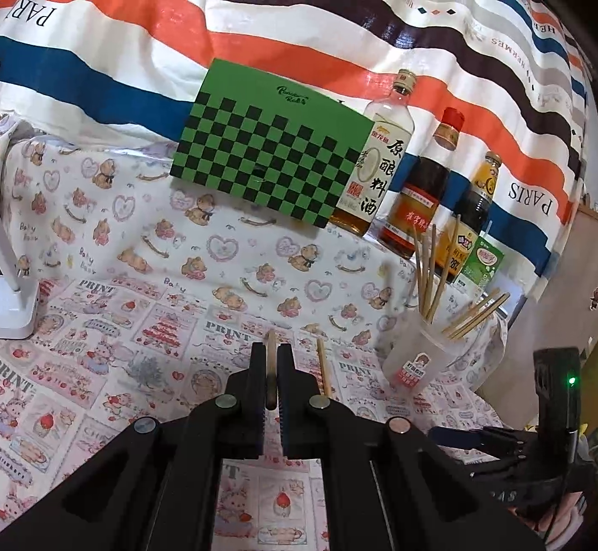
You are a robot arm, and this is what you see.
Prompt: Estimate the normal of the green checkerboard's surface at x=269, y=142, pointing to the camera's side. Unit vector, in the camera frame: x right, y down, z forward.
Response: x=0.14, y=0.48, z=-0.86

